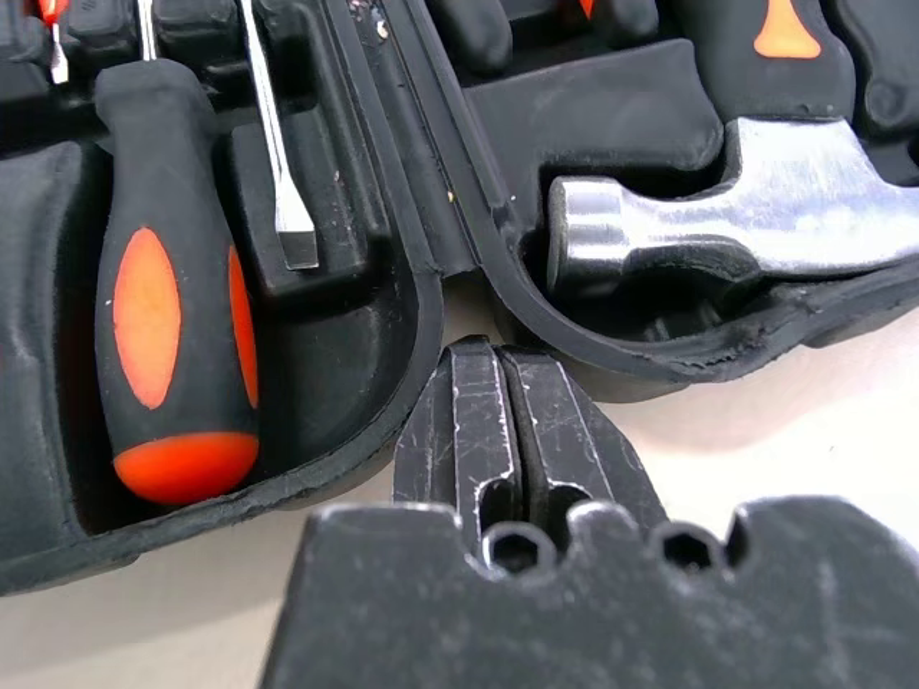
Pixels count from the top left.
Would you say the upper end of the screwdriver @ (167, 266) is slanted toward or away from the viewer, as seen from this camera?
Away from the viewer

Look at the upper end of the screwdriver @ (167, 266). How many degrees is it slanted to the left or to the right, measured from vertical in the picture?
4° to the left

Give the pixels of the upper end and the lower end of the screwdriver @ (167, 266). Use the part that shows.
(148, 0) and (187, 503)

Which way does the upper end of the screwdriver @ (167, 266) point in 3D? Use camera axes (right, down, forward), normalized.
x=-0.24, y=-0.92, z=0.31

